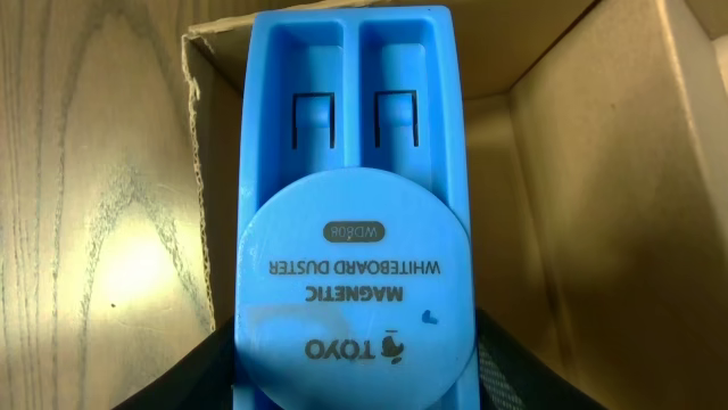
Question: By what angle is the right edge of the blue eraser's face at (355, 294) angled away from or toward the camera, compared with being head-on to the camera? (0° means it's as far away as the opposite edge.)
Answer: 1° toward

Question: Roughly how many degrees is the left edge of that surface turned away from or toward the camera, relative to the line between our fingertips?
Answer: 0°

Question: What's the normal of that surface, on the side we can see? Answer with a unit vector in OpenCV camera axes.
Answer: [0.00, -0.16, -0.99]

